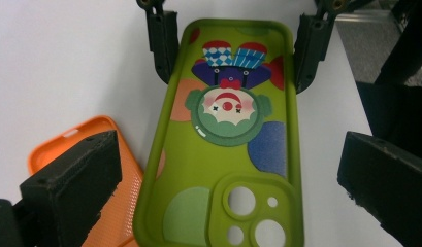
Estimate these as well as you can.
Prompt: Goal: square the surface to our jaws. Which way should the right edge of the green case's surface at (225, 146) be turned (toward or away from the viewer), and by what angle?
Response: turn it 4 degrees away from the viewer

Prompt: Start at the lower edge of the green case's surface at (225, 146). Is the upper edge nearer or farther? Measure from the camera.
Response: farther

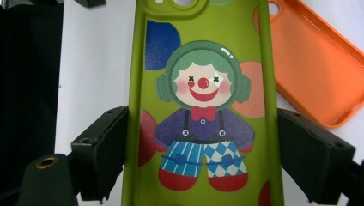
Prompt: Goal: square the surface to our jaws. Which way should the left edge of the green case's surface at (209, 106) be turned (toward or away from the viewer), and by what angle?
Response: turn it 1 degree toward the viewer

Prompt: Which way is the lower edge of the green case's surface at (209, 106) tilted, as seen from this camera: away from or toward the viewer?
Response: toward

